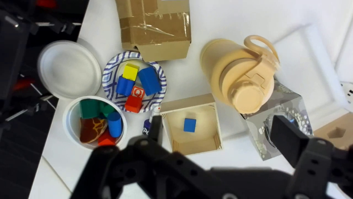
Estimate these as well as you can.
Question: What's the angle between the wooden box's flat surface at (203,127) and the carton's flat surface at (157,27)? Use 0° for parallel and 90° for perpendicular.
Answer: 9 deg

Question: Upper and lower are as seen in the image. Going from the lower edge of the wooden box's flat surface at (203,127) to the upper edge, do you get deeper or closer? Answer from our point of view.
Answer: closer

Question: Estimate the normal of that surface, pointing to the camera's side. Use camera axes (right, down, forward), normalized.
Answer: (-0.05, 0.32, -0.94)

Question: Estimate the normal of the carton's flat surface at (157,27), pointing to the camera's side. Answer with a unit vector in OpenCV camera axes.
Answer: (0.11, 0.33, -0.94)

